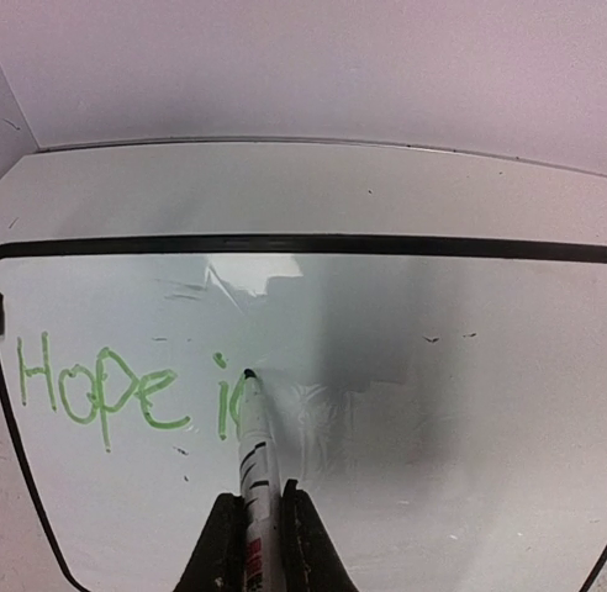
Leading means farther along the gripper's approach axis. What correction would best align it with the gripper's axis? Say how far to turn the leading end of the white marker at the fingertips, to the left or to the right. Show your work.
Ends: upper <254, 369>; lower <267, 591>
Axis, lower to upper (right, down, forward): x=-0.13, y=-0.22, z=0.97
Fingers: x=-0.09, y=-0.44, z=0.89
Result: Turn it 2 degrees right.
